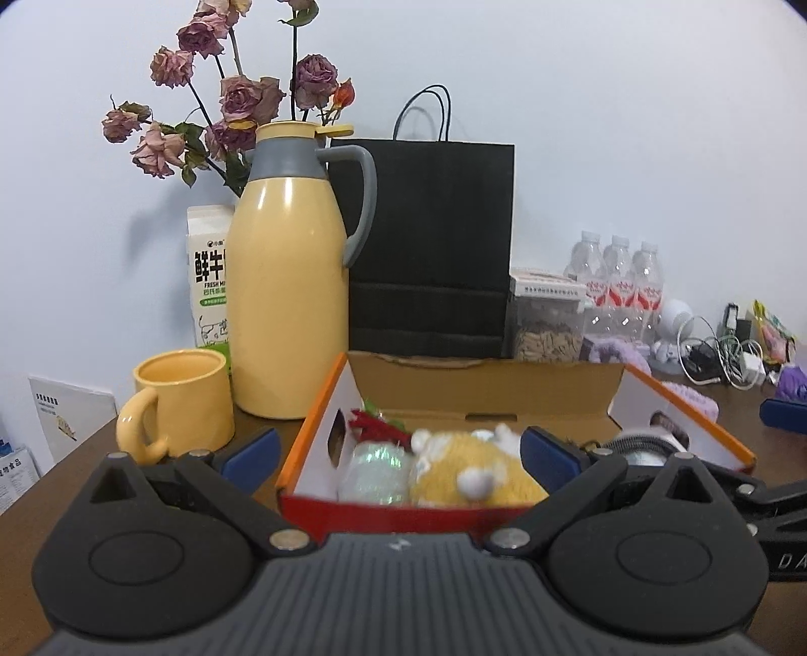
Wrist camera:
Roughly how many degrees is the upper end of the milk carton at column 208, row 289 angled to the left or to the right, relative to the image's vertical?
4 deg to the left
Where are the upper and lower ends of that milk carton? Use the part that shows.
column 205, row 205 and column 217, row 372
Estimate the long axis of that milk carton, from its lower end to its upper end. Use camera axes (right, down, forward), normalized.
[0.01, -0.97, -0.23]
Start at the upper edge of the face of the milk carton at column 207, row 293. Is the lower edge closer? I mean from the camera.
no
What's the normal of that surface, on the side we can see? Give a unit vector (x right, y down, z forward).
[0.42, 0.23, -0.88]
